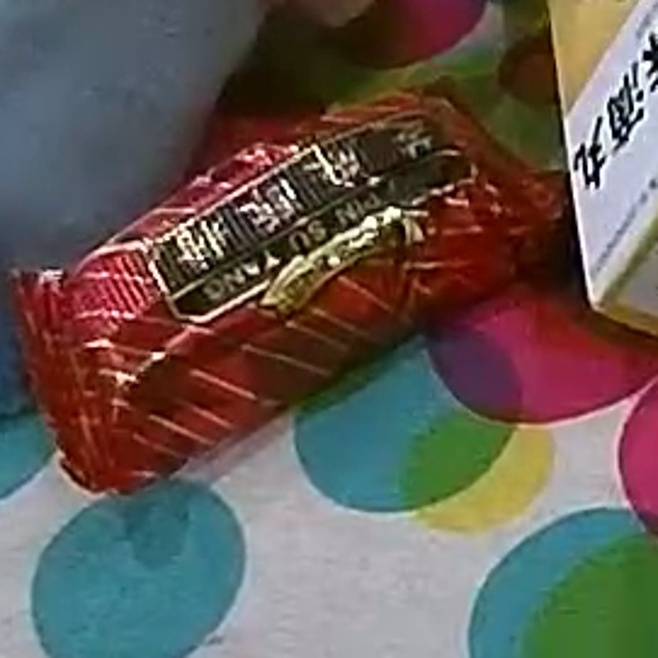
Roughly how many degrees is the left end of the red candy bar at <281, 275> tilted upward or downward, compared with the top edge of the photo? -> downward by 29°
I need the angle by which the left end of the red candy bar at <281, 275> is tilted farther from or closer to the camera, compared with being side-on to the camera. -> closer to the camera by 6°
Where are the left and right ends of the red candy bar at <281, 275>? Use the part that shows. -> <35, 417> and <534, 141>
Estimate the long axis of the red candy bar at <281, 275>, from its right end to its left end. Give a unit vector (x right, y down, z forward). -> (-0.87, 0.48, -0.12)
